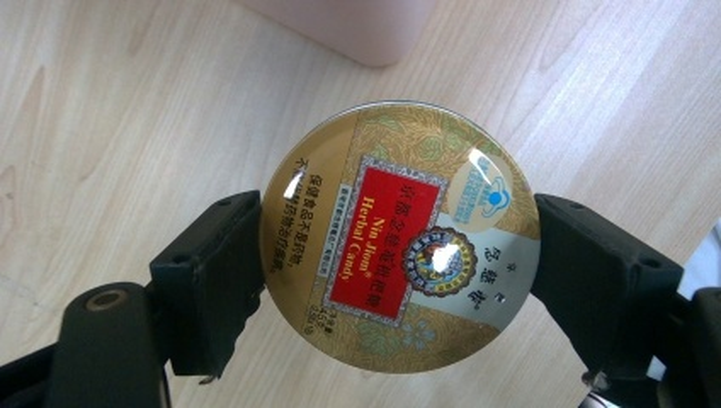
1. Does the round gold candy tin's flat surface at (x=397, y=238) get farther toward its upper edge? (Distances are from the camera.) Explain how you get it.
Normal (right, down, forward): (-0.07, 0.19, -0.98)
Result: no
